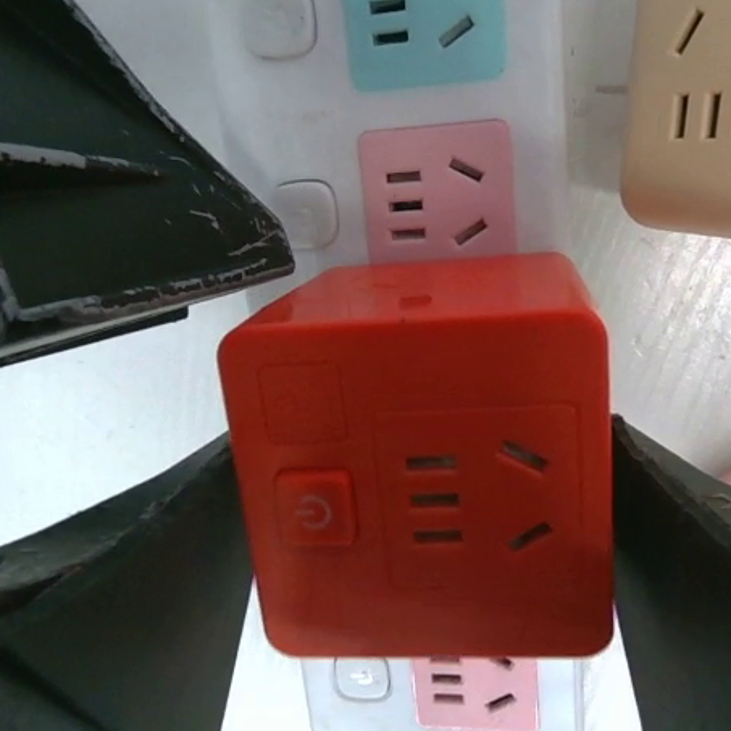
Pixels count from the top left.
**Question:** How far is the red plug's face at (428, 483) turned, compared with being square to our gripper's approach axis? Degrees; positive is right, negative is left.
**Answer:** -5

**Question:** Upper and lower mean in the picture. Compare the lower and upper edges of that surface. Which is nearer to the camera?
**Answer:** the upper edge

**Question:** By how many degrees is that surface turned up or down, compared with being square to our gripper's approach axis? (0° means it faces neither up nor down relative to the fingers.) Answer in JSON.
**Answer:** {"direction": "up", "degrees": 37}

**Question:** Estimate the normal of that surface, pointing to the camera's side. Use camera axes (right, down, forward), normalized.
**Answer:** [-0.18, 0.27, -0.95]

